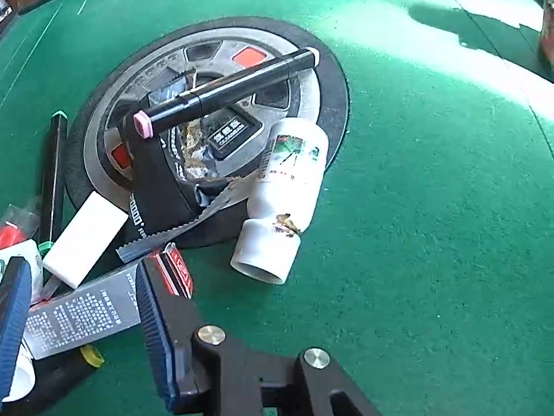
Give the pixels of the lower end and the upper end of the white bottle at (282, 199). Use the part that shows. (256, 279) and (301, 118)
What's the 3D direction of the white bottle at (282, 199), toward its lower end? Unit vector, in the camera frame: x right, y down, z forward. (-0.27, 0.91, -0.33)
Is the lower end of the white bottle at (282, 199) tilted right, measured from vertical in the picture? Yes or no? No.
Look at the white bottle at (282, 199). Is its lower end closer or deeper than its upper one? Closer.
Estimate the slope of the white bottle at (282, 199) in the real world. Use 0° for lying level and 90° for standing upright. 8 deg.
